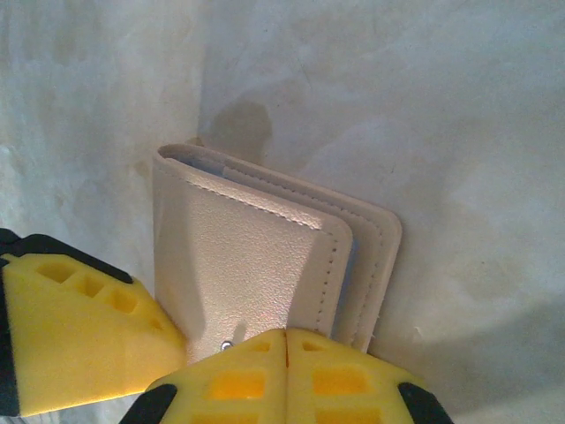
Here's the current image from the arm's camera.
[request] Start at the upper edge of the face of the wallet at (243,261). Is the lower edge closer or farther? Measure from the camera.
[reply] farther
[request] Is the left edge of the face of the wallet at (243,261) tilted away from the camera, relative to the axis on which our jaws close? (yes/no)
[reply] yes
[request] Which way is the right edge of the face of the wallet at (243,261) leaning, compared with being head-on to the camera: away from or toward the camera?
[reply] toward
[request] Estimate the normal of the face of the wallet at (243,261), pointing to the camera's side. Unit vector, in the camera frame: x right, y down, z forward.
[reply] [-0.53, 0.21, -0.82]
